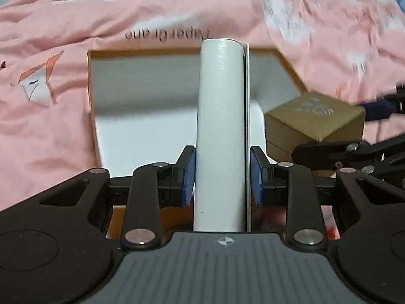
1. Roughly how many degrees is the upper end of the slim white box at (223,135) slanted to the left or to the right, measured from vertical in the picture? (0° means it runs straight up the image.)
1° right
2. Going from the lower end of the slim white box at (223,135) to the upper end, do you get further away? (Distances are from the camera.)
yes
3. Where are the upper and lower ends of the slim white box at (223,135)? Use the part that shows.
(225,38) and (221,232)
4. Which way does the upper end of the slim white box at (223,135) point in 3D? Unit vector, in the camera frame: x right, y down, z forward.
x=0.05, y=-0.95, z=0.30
